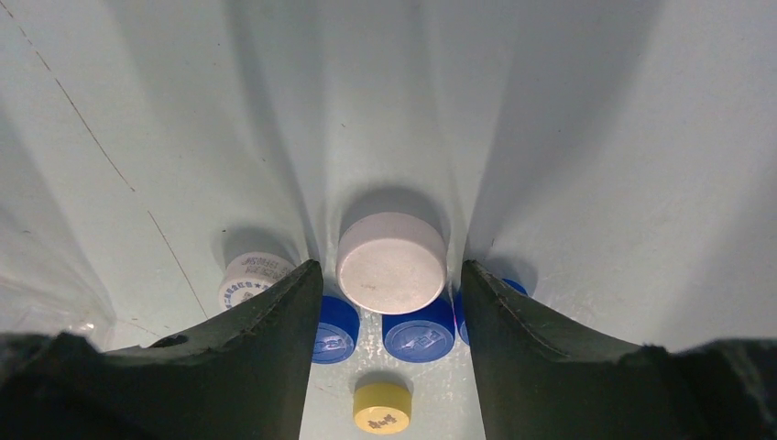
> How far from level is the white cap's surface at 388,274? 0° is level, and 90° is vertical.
5 deg
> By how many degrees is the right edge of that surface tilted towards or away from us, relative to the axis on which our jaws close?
Towards by 1 deg
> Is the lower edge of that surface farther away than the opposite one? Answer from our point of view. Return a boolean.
True
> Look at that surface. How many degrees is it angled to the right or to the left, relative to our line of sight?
Left by 3 deg
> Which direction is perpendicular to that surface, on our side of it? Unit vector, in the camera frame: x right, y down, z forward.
[-0.04, 0.51, -0.86]
